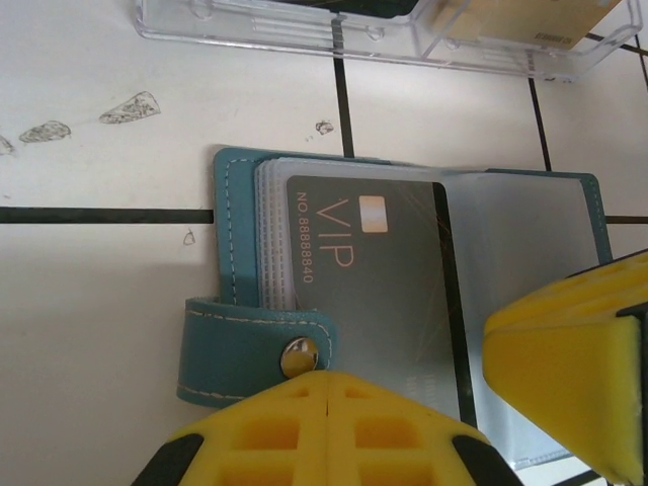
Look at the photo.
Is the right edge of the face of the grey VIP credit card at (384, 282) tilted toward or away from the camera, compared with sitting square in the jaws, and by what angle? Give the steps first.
Normal (right, down, forward): [0.38, -0.18, -0.91]
Line between the fingertips: [1.00, 0.00, 0.00]
Result: away by 23°
